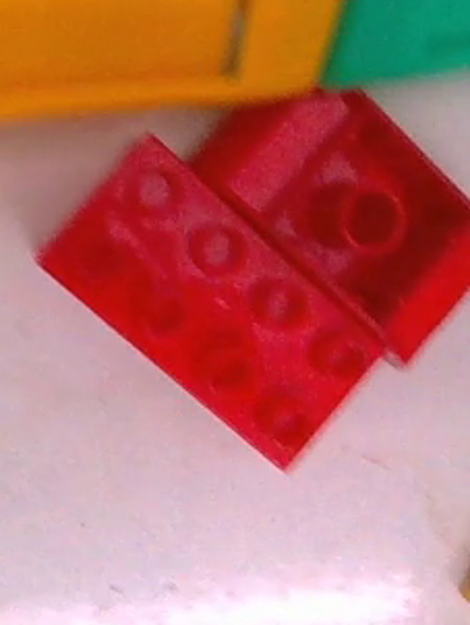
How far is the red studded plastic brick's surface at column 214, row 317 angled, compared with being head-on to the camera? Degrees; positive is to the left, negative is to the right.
-10
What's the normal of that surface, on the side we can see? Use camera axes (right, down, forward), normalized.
[0.19, 0.20, -0.96]
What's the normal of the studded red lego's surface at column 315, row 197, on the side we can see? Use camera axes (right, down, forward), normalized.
[0.22, 0.17, -0.96]
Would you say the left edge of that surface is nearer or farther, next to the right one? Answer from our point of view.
nearer
